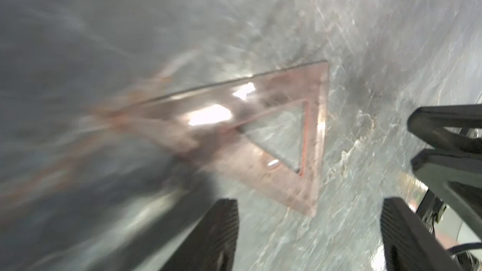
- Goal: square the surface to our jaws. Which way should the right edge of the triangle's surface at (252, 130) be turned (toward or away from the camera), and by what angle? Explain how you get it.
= Normal (right, down, forward): [0.52, 0.42, -0.74]
Line between the fingertips: [0.97, 0.02, -0.23]
Result: turn it toward the camera by 44°
